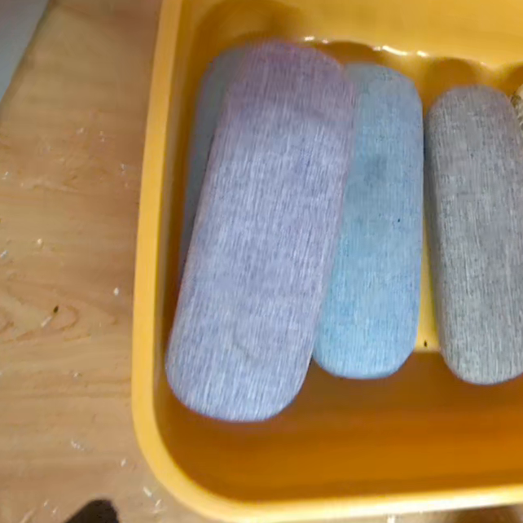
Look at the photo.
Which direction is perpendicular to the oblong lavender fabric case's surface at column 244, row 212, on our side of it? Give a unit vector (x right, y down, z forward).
(0.13, -0.01, -0.99)

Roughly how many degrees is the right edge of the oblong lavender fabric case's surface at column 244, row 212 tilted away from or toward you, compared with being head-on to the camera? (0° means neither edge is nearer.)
6° away.

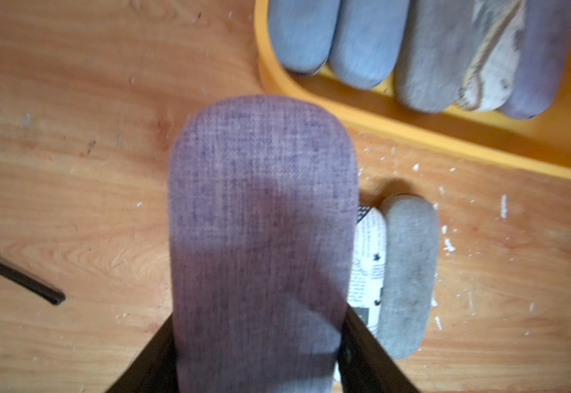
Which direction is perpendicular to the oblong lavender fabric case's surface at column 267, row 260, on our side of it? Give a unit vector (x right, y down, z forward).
(0.26, 0.21, -0.94)

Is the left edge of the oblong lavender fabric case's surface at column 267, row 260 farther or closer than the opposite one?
Closer.

